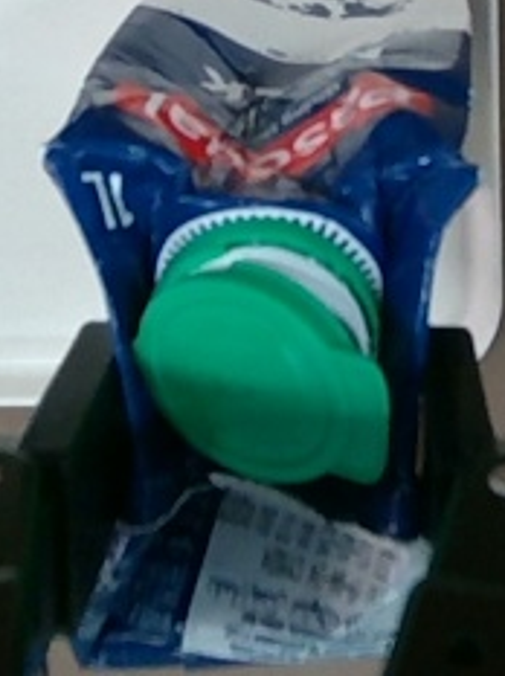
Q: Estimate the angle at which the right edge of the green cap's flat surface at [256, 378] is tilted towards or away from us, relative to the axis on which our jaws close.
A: 11 deg towards us.
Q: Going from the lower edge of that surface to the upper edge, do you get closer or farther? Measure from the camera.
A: Closer.
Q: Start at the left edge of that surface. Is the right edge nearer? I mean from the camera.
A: Yes.
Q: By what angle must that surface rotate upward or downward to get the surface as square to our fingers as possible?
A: Turn it 6 deg upward.
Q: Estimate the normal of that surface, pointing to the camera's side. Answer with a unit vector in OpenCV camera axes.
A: x=-0.27, y=0.50, z=-0.82
